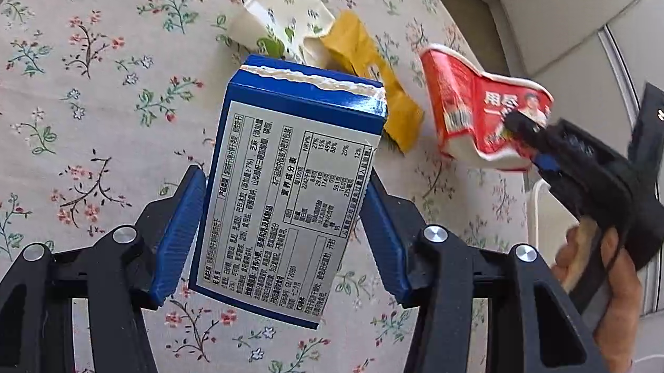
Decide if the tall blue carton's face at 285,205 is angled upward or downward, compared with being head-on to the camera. Down
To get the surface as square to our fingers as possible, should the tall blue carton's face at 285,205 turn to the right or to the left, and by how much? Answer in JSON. {"turn": "right", "degrees": 12}
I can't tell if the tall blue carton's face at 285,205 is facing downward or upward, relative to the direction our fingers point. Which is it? Up
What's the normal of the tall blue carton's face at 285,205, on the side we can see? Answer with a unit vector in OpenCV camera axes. [-0.04, 0.22, -0.97]
